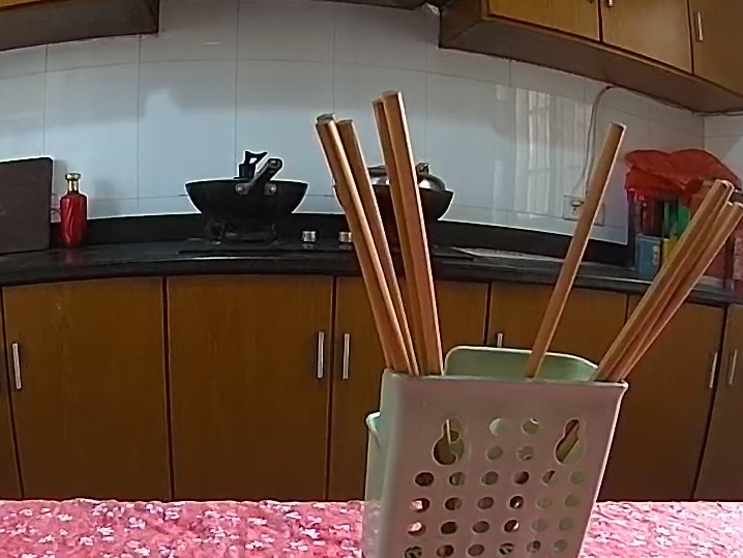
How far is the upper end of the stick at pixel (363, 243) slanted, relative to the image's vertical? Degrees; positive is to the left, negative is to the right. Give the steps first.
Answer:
Ends: upper (323, 115); lower (400, 373)
Result: 17
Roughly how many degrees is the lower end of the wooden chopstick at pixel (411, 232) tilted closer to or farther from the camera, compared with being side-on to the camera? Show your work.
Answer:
Ends: lower (434, 374); upper (382, 92)
Axis, upper to lower (right, down, forward): x=0.18, y=0.82, z=0.54
Result: 31° farther
